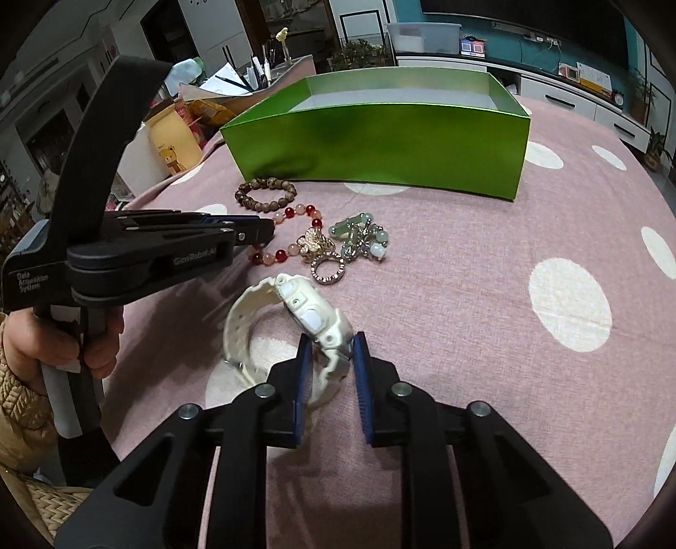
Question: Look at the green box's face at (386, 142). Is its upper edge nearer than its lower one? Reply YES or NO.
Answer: YES

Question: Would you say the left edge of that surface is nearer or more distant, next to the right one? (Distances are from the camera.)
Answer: more distant

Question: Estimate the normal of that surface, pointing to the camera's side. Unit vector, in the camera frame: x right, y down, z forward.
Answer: [-0.34, 0.79, -0.50]

